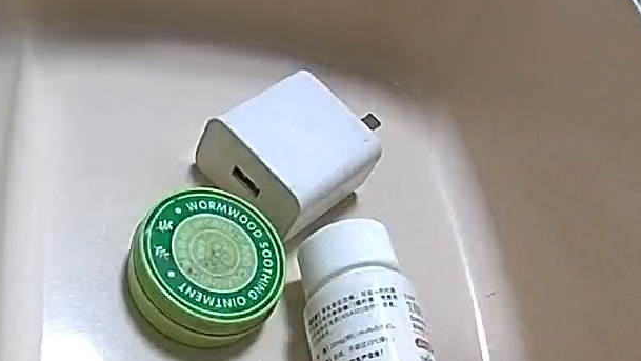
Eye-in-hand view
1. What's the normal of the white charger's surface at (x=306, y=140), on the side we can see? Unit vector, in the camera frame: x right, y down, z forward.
[0.37, -0.60, -0.71]
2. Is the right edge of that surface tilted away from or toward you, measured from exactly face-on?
Away.
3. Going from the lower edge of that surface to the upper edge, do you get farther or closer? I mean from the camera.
Farther.
